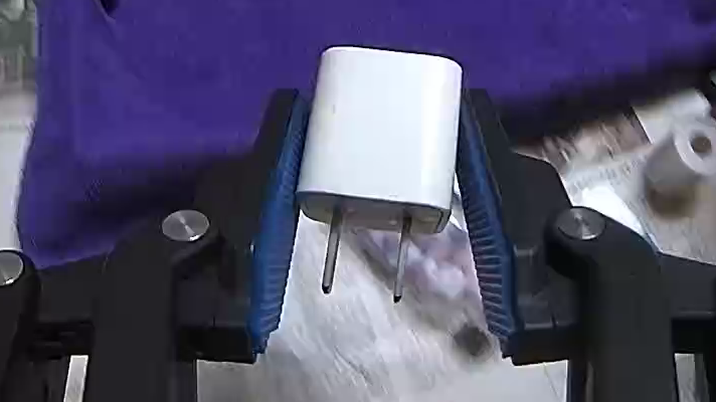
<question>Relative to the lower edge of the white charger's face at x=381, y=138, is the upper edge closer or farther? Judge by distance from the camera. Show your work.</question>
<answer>Normal (right, down, forward): [0.05, -0.20, -0.98]
Result: farther</answer>
